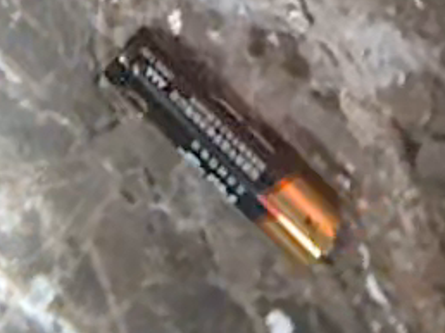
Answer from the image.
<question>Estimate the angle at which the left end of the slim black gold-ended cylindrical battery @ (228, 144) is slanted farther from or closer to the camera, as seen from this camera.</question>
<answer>5 deg closer</answer>
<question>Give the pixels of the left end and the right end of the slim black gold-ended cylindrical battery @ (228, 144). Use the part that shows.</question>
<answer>(125, 45) and (334, 246)</answer>
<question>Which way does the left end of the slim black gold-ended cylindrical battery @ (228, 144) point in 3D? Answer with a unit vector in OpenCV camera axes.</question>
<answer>(-0.75, -0.66, -0.09)</answer>
